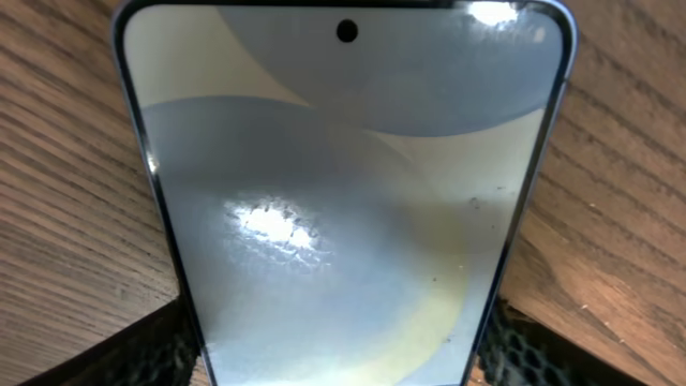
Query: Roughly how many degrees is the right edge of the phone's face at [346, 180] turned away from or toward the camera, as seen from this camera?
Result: 2° away
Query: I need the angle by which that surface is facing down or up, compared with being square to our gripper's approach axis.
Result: 3° down
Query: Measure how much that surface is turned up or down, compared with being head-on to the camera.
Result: 27° down
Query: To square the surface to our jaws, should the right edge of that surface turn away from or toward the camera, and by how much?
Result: turn it 2° toward the camera
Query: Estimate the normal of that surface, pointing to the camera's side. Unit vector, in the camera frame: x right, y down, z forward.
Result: [0.03, 0.48, -0.88]
